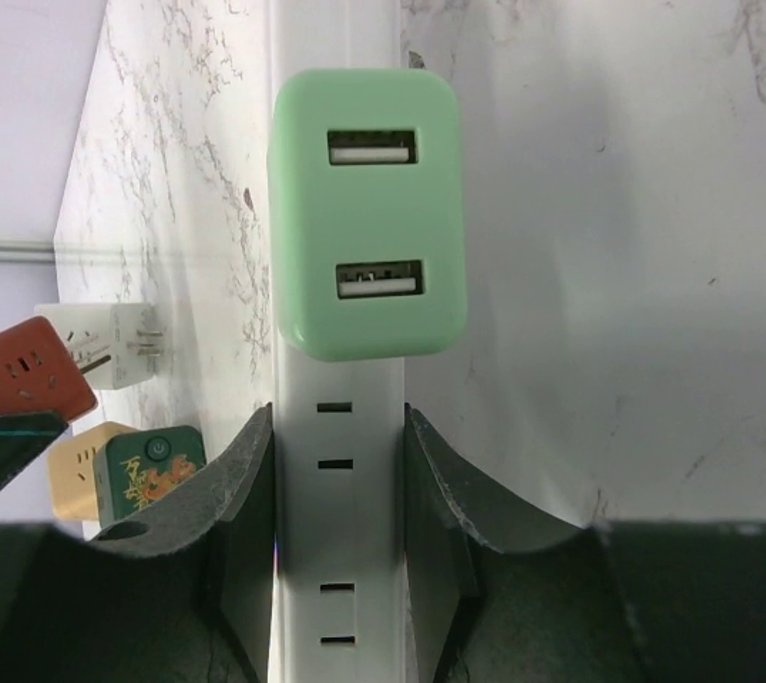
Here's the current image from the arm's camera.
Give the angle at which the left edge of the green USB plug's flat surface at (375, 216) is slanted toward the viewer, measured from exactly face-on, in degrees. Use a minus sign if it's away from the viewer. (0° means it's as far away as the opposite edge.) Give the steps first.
Normal (right, down, forward): x=0.14, y=0.01, z=-0.99
Result: 7

